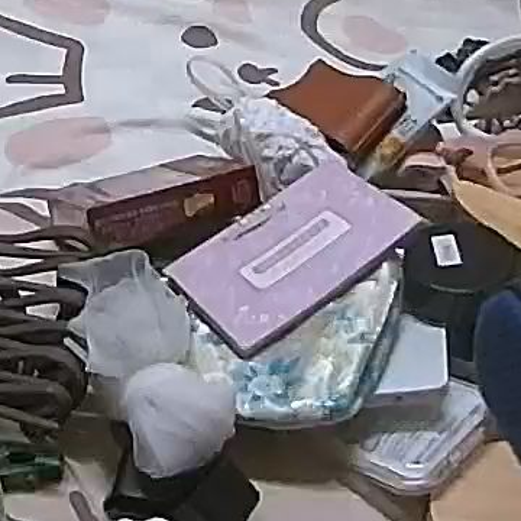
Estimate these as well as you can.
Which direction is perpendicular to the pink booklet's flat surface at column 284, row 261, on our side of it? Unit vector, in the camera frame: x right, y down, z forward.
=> (-0.23, -0.69, -0.68)
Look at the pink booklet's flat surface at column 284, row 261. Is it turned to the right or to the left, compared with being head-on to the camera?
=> Left.
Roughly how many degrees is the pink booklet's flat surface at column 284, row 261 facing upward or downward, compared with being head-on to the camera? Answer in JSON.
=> {"direction": "up", "degrees": 45}
